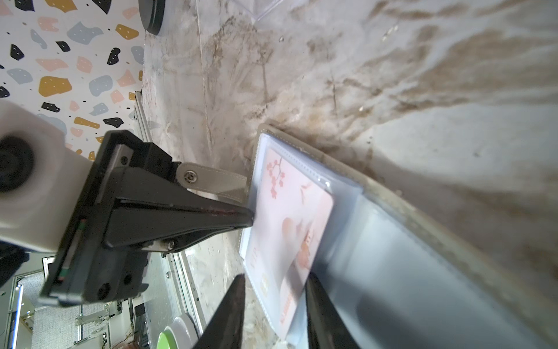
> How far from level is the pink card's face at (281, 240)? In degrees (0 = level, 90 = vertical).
6 degrees
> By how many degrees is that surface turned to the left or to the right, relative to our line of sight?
left by 54 degrees
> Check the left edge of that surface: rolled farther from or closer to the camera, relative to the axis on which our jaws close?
farther
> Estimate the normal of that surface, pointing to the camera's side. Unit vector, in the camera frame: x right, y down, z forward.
[-0.79, 0.03, -0.61]
